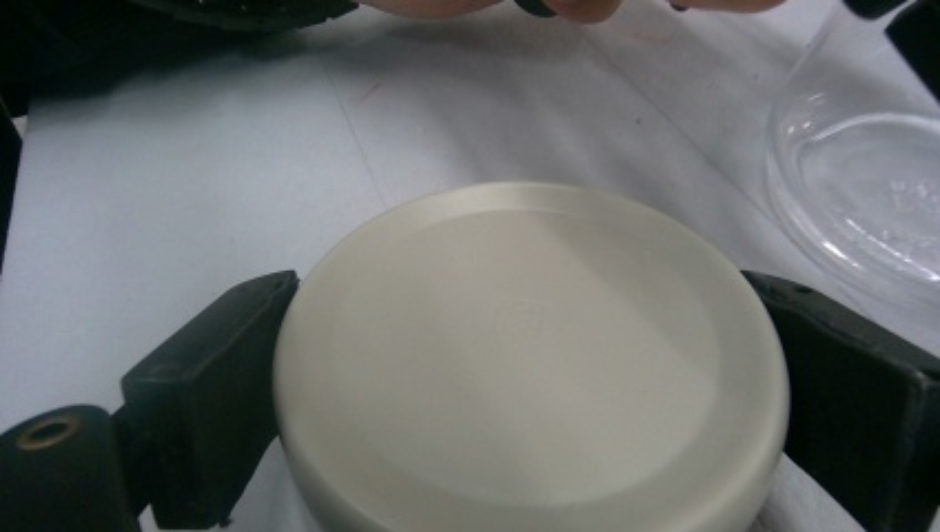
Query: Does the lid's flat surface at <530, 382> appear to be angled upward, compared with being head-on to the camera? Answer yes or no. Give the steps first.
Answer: Normal (right, down, forward): (-0.02, -0.67, -0.74)
Result: yes
